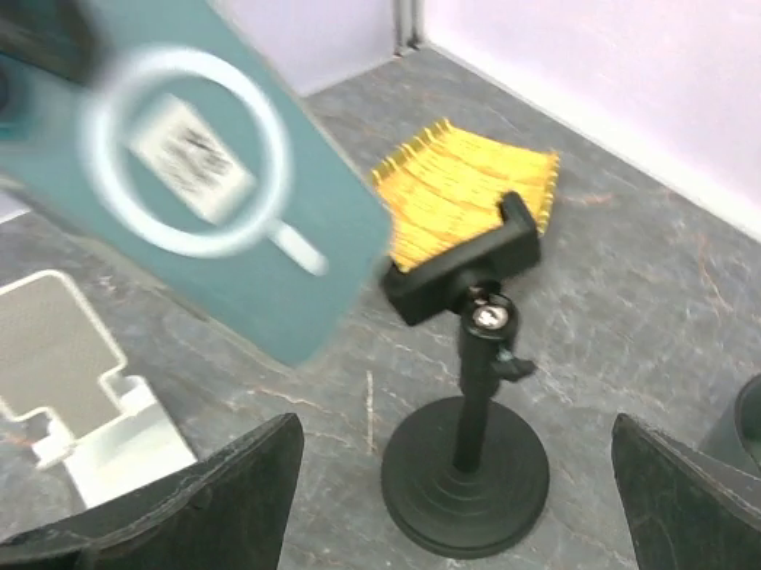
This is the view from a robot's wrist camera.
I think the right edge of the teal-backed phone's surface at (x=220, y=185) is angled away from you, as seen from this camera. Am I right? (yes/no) Yes.
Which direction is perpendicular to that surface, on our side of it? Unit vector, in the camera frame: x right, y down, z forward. x=0.62, y=0.15, z=-0.77
